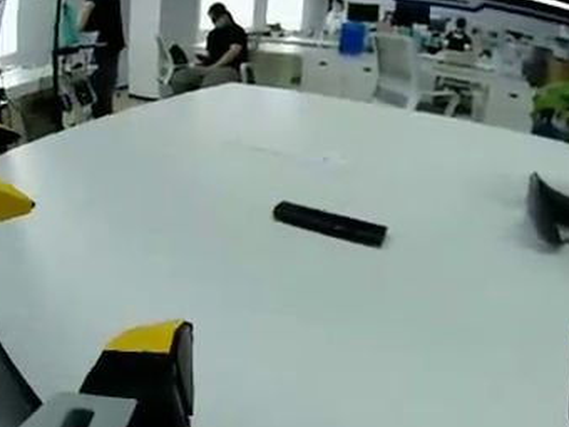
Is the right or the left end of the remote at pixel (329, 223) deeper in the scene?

left

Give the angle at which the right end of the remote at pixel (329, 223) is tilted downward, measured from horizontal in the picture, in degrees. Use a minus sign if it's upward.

15

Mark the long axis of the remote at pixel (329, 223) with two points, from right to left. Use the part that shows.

(385, 238) and (273, 208)

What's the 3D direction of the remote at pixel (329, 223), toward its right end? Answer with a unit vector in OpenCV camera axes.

x=0.87, y=0.24, z=-0.42

